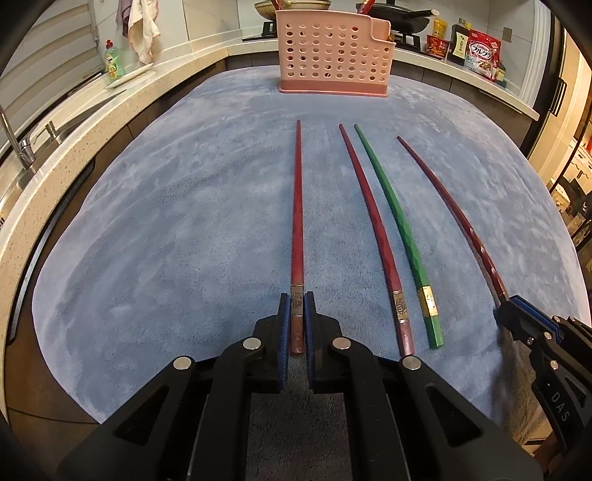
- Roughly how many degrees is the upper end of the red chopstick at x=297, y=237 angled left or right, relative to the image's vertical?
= 1° right
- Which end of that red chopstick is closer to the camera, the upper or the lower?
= lower
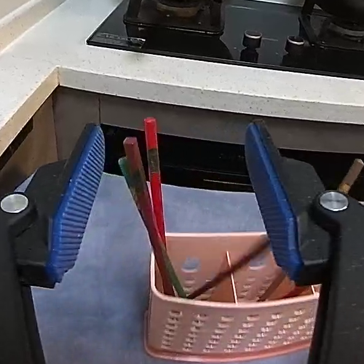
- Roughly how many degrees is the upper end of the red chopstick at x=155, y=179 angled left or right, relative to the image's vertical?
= 6° left
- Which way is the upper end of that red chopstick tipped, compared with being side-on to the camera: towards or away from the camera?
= towards
